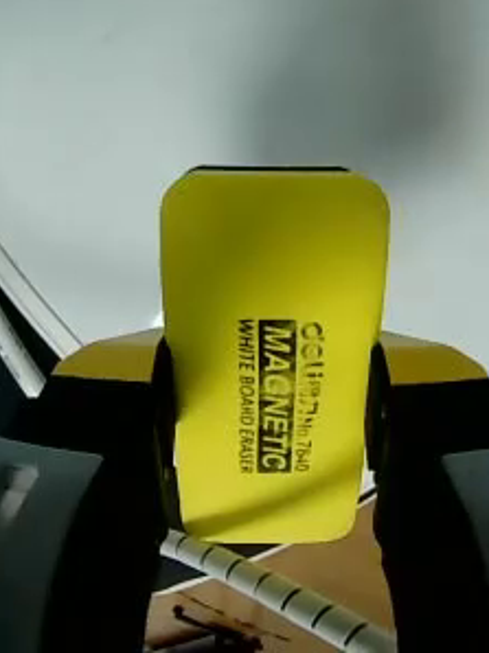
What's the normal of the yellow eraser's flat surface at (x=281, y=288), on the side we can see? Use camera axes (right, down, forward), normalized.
x=0.00, y=0.21, z=-0.98
